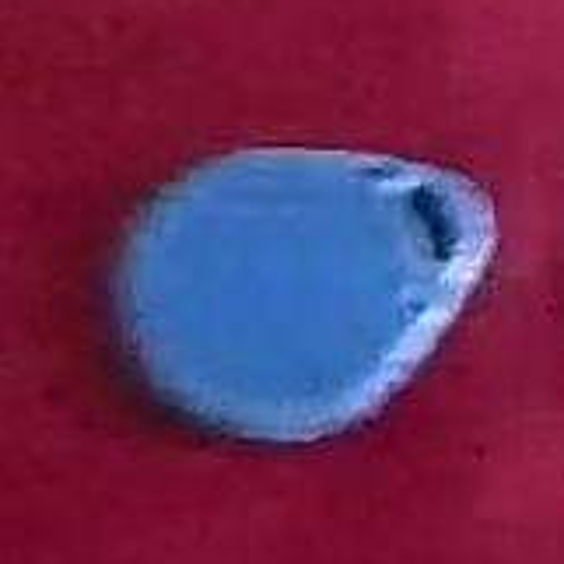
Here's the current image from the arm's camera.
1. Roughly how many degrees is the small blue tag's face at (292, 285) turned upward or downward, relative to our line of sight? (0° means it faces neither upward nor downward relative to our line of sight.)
up by 16°
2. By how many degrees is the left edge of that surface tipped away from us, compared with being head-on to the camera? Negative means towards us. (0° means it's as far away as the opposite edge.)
-6
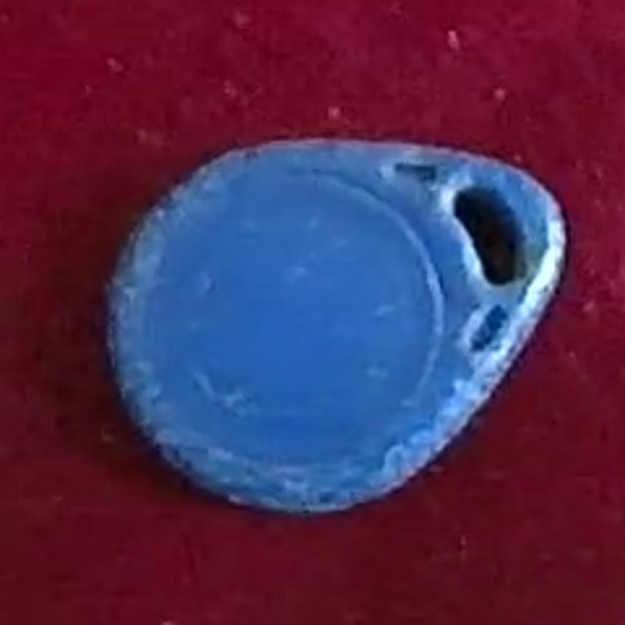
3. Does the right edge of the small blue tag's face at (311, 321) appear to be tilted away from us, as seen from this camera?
nope
